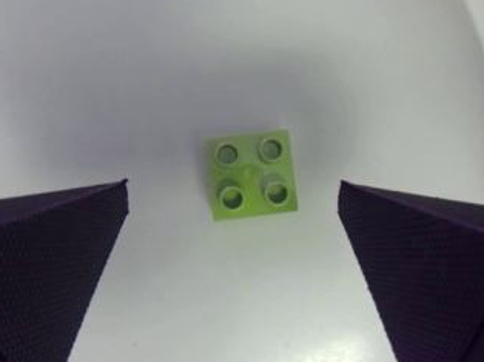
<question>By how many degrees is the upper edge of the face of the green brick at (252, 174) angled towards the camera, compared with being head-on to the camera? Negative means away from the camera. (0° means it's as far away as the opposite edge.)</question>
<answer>-1</answer>
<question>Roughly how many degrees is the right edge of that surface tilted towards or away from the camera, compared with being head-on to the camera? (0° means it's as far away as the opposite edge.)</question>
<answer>Away from the camera by 1°</answer>
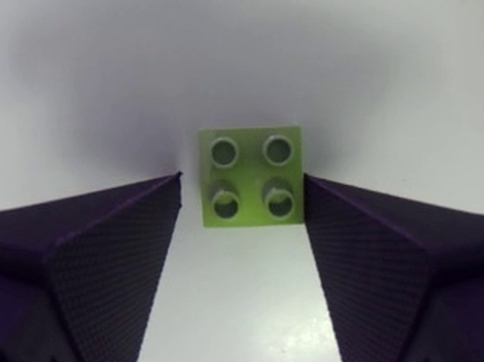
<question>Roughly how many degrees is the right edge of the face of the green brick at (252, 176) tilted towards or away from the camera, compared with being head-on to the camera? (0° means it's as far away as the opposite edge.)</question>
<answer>0°</answer>
